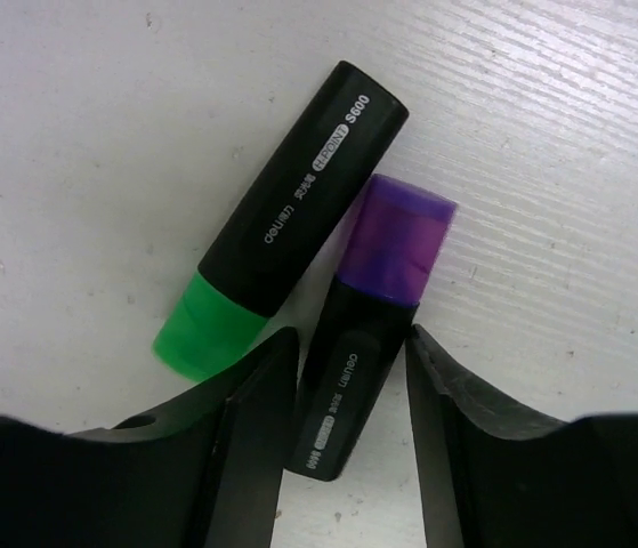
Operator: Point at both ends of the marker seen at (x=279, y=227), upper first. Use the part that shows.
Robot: (x=374, y=81) and (x=184, y=374)
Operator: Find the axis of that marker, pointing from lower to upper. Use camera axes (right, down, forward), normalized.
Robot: (0.55, -0.80, -0.26)
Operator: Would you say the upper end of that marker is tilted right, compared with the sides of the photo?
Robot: Yes.
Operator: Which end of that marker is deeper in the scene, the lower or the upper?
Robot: Lower.
